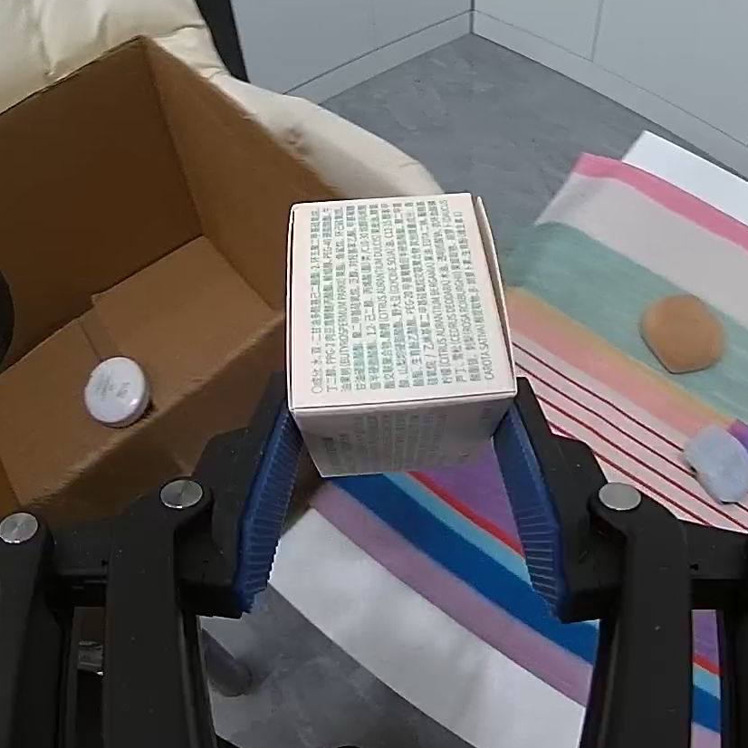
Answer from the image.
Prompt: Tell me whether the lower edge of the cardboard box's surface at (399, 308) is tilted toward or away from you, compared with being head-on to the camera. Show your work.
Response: Normal (right, down, forward): x=-0.03, y=-0.38, z=-0.92
Result: toward

